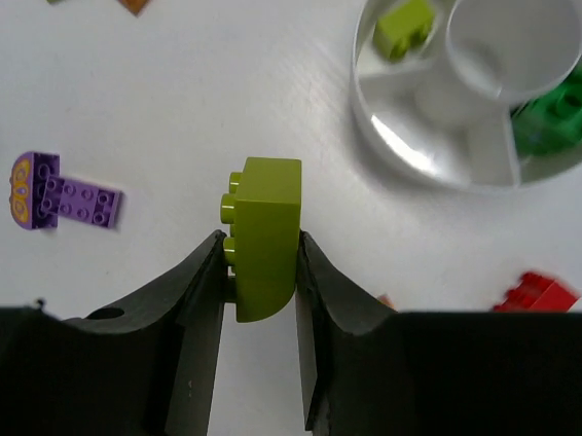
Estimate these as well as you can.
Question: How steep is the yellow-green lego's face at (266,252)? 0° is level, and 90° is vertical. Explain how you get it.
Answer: Normal (right, down, forward): (-0.01, 0.51, -0.86)
Up: (-0.11, 0.06, -0.99)
Result: 28°

